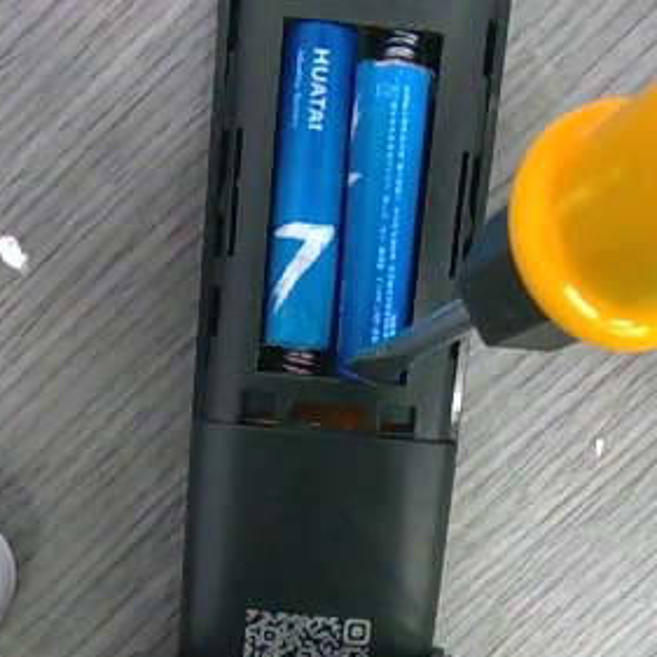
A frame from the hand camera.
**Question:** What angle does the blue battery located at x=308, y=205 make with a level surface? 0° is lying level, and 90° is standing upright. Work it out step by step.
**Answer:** Ends: upper x=317, y=21; lower x=300, y=368
Axis, lower to upper (right, down, forward): (0.05, -1.00, 0.07)
Up: (0.12, 0.00, -0.99)
Result: 4 deg.

